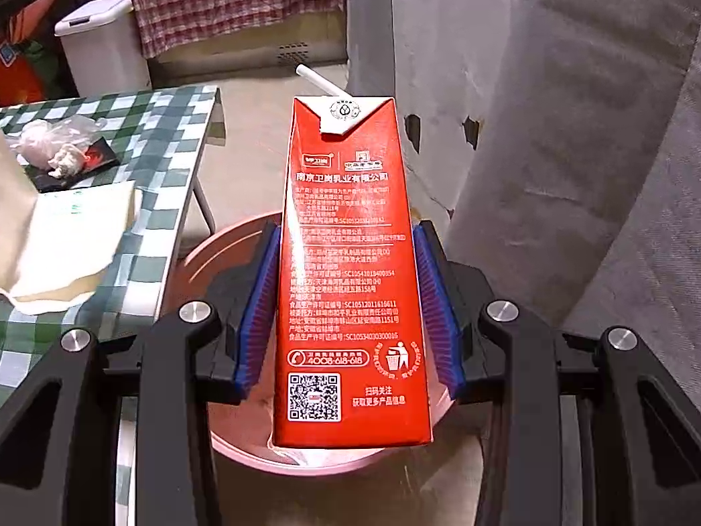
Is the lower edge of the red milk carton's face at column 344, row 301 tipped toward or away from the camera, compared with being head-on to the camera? toward
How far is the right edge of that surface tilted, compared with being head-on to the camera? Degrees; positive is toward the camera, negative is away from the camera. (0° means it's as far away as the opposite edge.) -2
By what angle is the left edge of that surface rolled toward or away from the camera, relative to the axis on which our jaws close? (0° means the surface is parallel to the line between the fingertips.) toward by 2°
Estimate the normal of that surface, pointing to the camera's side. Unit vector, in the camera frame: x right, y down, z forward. x=0.05, y=-0.43, z=-0.90
